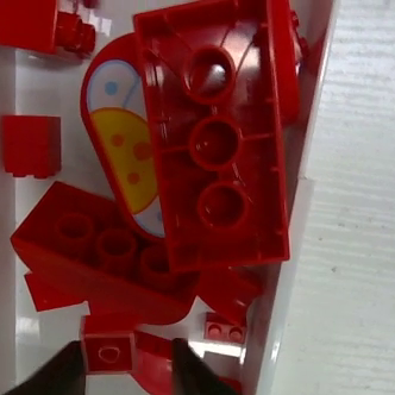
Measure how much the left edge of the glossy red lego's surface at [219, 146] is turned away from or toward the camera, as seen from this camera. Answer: Away by 3°
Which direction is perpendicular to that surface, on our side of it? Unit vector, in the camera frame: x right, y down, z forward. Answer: [-0.09, 0.14, -0.99]
